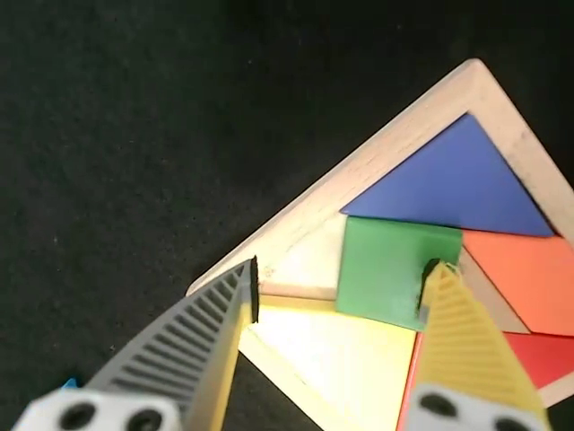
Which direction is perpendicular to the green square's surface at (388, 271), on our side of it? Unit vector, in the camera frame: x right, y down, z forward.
(-0.11, 0.33, -0.94)
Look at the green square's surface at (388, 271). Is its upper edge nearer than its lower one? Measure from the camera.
Yes.
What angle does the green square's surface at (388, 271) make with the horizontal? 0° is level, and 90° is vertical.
5°.
